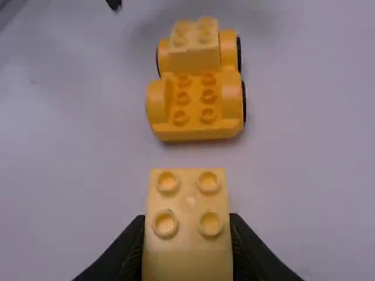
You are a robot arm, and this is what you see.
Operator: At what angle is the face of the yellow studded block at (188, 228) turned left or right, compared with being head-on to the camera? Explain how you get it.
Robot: Normal (right, down, forward): [-0.07, -0.54, -0.84]
Result: 4° left
